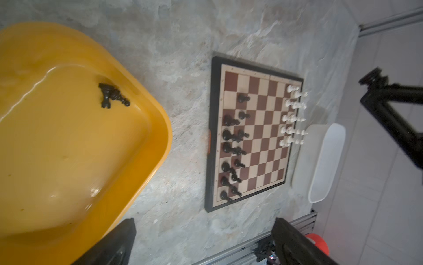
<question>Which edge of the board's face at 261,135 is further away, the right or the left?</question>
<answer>right</answer>
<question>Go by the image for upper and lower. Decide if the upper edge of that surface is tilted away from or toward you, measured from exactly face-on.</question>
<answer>toward</answer>
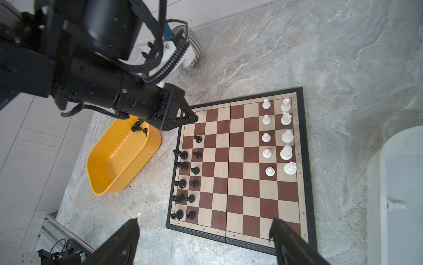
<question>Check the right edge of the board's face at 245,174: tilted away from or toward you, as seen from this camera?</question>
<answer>toward</answer>
